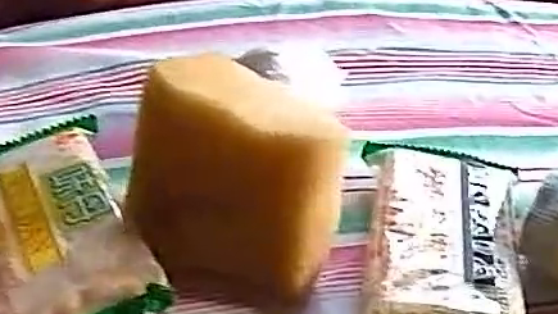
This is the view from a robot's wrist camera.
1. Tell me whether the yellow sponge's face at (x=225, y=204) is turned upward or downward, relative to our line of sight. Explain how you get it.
Normal (right, down, forward): (-0.44, 0.39, -0.81)
Result: Down
